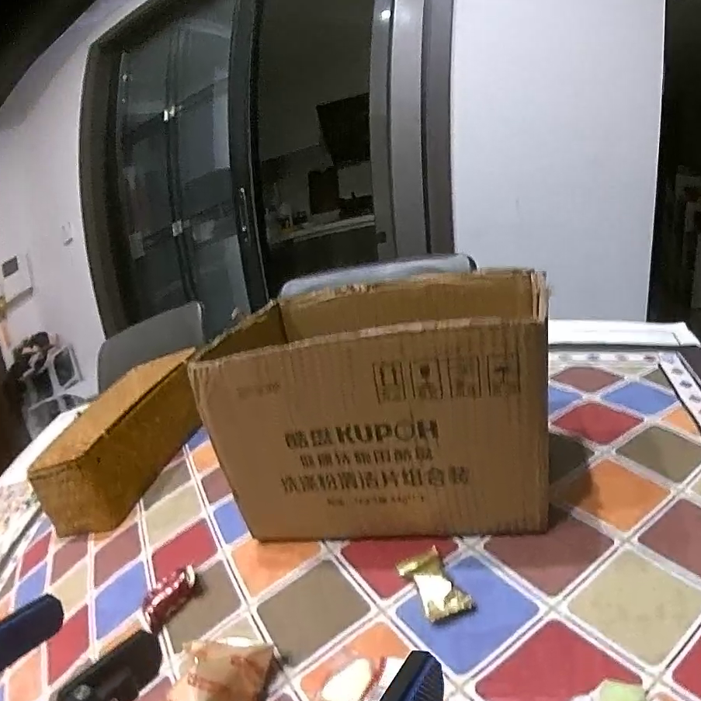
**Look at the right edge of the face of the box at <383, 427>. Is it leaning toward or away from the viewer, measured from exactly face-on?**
Toward

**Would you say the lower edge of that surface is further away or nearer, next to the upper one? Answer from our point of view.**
Further away

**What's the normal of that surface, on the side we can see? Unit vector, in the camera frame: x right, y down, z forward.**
(-0.32, 0.38, -0.87)

